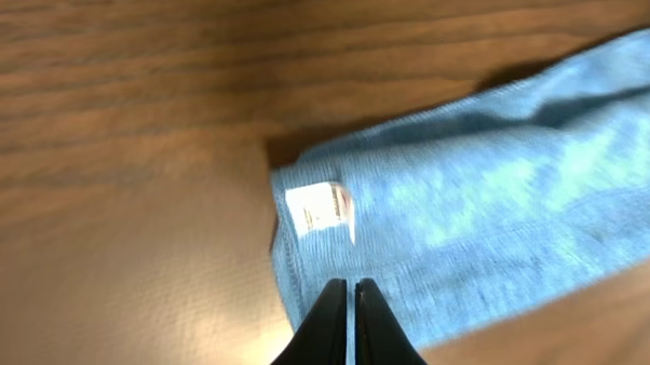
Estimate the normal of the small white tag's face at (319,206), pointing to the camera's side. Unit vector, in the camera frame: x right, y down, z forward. (0.13, 0.36, -0.92)
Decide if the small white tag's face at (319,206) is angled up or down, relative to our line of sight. down
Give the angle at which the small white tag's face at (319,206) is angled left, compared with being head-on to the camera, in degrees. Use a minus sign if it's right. -8
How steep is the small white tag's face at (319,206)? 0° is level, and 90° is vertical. 15 degrees
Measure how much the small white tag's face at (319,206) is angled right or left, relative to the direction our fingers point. right by 11 degrees
